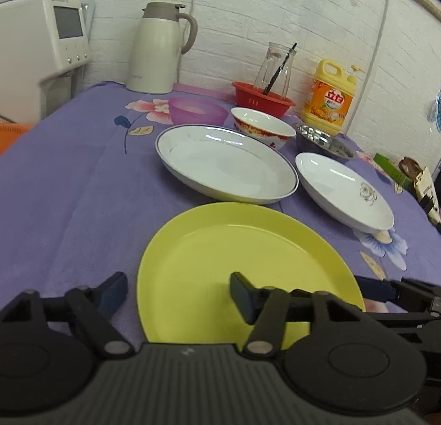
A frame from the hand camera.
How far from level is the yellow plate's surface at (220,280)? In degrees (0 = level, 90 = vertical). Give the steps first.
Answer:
Normal (right, down, forward): x=0.27, y=-0.73, z=-0.63
Up: x=0.27, y=-0.75, z=-0.61
Result: 2°
